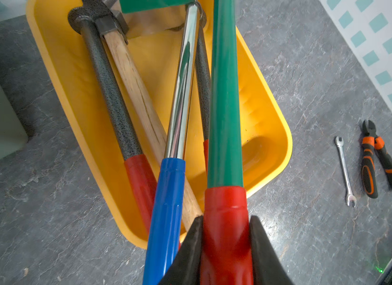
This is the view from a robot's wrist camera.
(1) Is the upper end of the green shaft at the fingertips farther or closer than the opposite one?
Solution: farther
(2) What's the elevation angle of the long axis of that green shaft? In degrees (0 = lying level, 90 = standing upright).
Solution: 13 degrees
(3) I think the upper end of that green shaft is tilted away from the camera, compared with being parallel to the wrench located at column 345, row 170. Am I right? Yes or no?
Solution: yes
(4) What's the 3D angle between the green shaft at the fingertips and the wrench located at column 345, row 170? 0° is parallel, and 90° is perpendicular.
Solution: 15 degrees
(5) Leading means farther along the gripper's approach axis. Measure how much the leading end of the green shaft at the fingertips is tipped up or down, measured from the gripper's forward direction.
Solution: up by 39 degrees
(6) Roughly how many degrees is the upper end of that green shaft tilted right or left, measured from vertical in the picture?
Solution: 0 degrees
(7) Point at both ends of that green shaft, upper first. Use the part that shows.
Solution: column 224, row 0 and column 225, row 187
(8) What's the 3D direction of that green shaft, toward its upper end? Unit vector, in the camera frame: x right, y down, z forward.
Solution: [0.07, -0.92, 0.39]
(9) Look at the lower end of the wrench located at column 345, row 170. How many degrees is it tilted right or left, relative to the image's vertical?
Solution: right by 12 degrees
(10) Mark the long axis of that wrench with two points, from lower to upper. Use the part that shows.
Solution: column 352, row 207 and column 337, row 136
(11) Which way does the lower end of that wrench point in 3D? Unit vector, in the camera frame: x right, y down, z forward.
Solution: [0.07, 0.98, -0.17]
